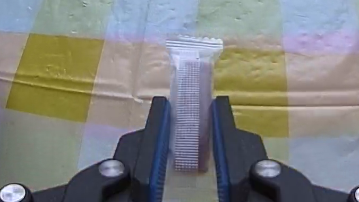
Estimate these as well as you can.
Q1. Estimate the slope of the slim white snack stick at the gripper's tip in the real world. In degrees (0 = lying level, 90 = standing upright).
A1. 3°

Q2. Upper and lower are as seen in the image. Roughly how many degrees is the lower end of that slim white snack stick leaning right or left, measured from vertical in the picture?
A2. 0°

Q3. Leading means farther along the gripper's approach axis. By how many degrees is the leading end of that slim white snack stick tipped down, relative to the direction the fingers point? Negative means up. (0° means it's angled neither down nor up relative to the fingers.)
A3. -44

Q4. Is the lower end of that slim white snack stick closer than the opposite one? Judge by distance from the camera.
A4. yes

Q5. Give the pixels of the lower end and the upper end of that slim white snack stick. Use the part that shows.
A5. [190, 172] and [191, 37]

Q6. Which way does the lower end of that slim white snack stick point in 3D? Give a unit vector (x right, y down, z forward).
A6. (-0.02, 0.95, -0.30)

